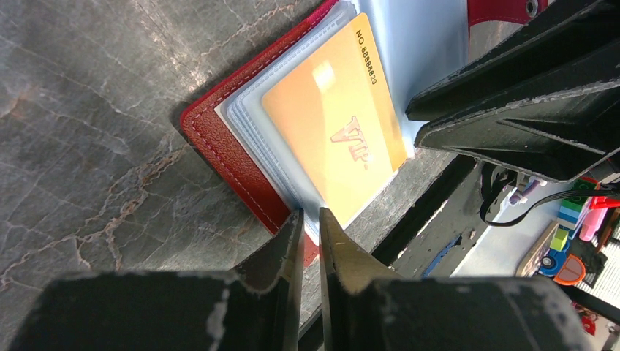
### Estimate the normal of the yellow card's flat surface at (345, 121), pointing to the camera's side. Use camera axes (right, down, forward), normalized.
x=0.61, y=0.34, z=-0.72

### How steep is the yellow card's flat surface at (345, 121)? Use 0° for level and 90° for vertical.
1°.

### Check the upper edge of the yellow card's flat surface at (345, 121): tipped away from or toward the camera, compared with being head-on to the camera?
Toward the camera.

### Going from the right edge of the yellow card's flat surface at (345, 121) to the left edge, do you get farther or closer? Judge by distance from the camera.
Closer.

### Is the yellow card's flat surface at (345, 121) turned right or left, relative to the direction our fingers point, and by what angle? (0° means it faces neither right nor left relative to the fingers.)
Right by 40°.

